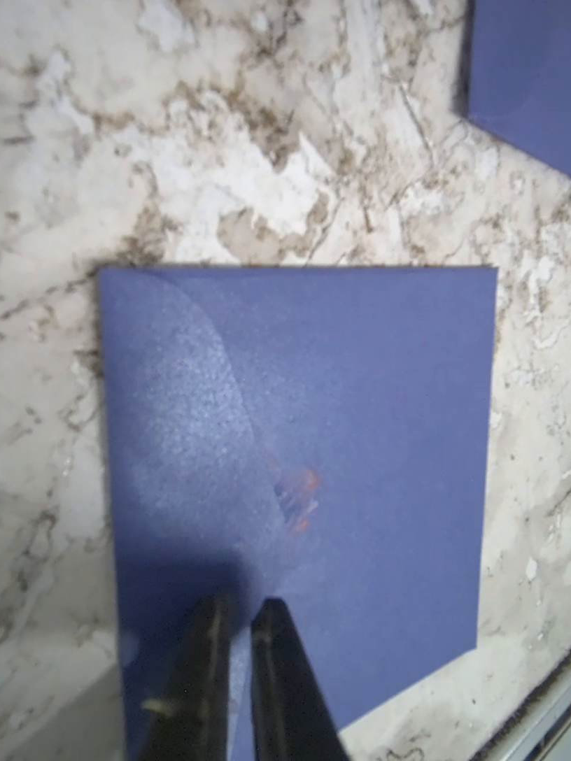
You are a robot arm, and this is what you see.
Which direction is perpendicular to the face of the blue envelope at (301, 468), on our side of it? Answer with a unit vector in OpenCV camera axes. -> [0.57, 0.16, -0.80]
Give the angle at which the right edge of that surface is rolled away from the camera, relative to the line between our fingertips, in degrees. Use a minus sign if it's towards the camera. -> 29
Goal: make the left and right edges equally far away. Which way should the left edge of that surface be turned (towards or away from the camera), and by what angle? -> turn it 39 degrees away from the camera
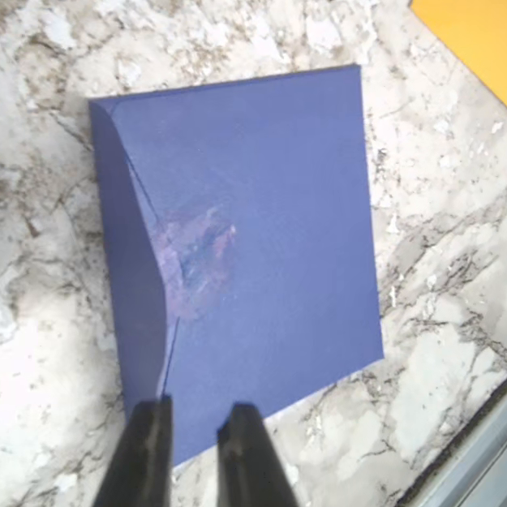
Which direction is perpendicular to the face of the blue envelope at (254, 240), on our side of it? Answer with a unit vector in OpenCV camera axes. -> [0.60, 0.18, -0.78]
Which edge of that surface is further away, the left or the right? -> the right edge
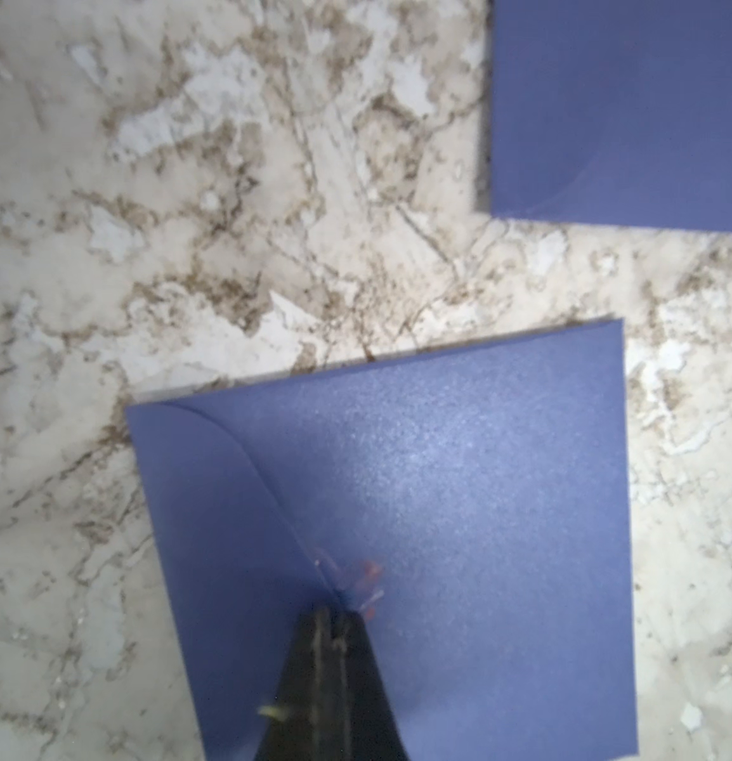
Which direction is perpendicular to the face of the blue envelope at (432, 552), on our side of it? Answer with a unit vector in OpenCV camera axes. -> [0.24, 0.14, -0.96]
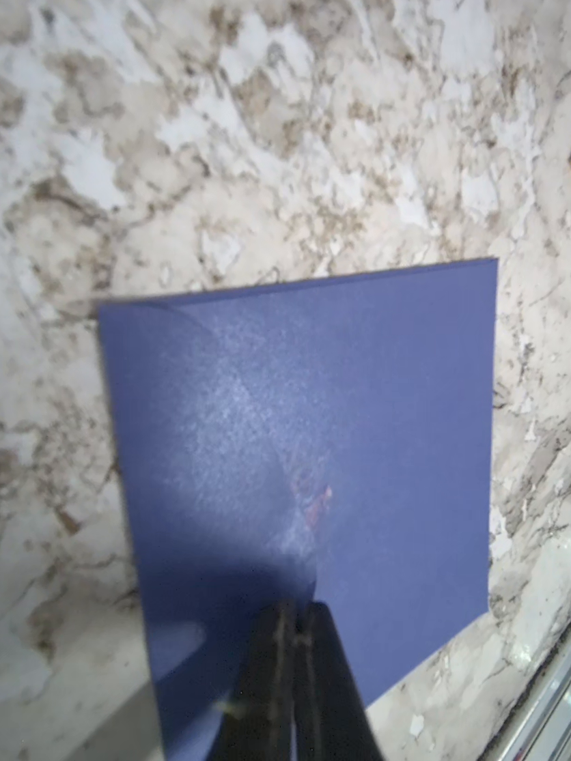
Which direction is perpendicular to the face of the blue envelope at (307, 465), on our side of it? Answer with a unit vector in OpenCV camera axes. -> [0.57, 0.18, -0.80]
